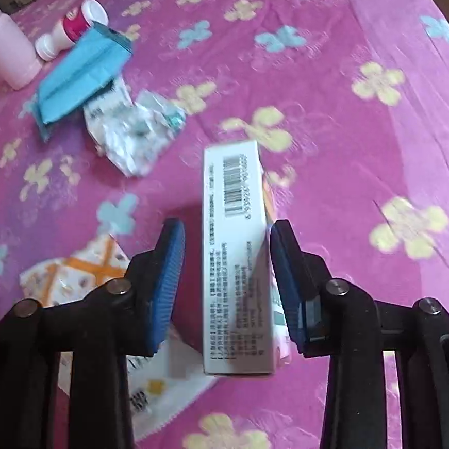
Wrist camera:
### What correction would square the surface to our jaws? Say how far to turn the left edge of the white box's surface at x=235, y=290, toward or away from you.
Turn it toward me by 11°.

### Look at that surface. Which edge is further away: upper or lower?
Upper.

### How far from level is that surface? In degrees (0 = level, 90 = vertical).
7°.

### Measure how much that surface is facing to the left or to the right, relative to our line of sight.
Left by 9°.

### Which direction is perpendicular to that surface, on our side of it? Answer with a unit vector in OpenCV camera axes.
[-0.19, -0.34, -0.92]

